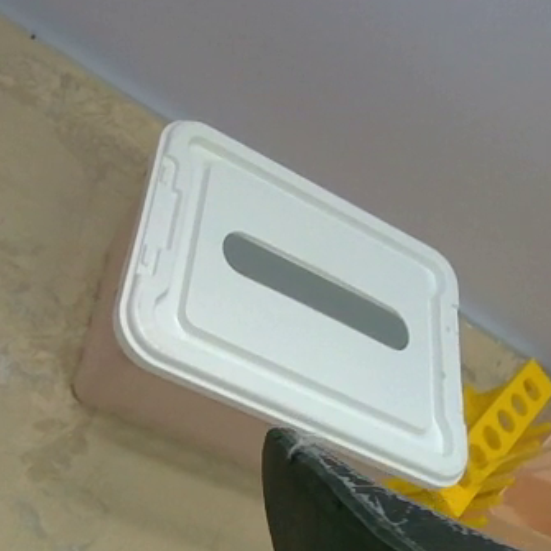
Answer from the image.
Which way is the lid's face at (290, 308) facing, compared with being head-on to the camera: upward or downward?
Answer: up
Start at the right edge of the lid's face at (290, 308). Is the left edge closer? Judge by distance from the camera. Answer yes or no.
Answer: yes
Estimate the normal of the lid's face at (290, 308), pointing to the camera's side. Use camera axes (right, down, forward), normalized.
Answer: x=0.58, y=-0.45, z=-0.68
